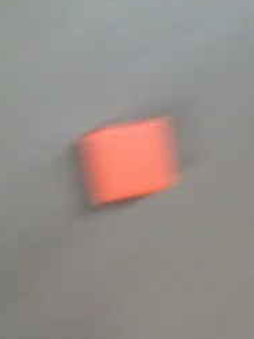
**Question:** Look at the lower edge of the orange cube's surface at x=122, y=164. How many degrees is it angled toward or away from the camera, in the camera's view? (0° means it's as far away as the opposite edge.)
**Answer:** Away by 1 deg.

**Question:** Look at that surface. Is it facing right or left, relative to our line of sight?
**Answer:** Right.

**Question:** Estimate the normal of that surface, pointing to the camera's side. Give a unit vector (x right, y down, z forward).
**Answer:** x=0.18, y=0.03, z=-0.98

